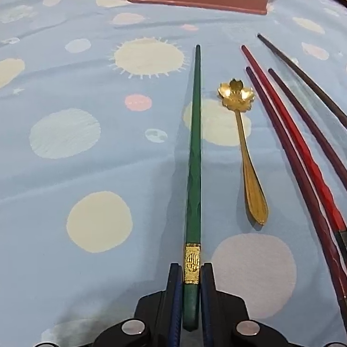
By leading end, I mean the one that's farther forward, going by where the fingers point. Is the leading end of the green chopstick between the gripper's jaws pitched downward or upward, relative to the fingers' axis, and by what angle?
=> 39 degrees upward
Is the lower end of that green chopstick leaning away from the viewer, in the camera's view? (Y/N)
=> N
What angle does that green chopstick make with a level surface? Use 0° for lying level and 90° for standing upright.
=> 4 degrees
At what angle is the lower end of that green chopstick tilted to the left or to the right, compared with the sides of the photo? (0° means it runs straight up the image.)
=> 2 degrees to the left
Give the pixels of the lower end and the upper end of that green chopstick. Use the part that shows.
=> (x=189, y=330) and (x=197, y=45)
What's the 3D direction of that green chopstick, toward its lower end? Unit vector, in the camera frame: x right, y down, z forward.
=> x=-0.07, y=0.76, z=-0.64
